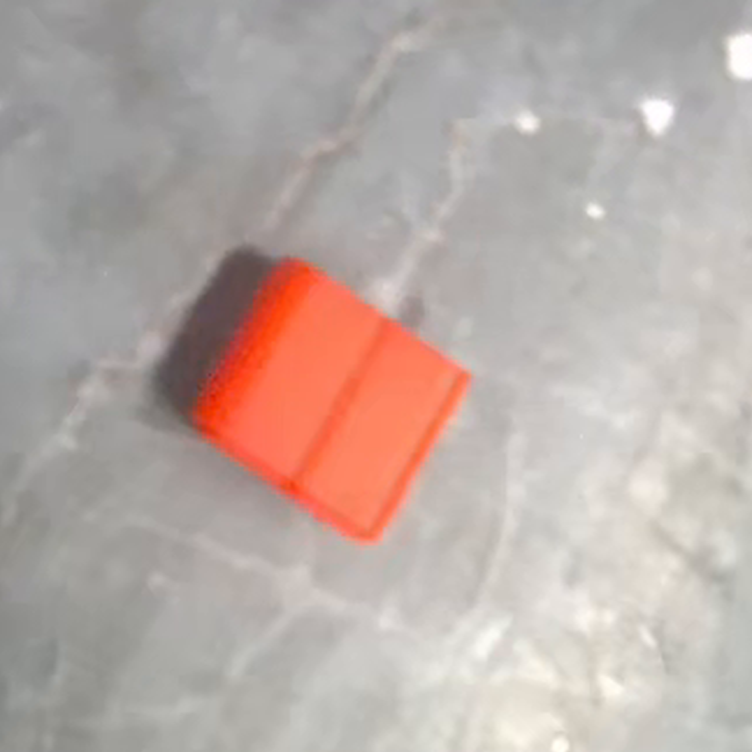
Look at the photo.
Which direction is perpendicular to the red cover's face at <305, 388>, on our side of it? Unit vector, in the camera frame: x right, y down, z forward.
(0.26, 0.11, -0.96)

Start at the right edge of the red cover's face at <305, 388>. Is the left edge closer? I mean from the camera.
yes

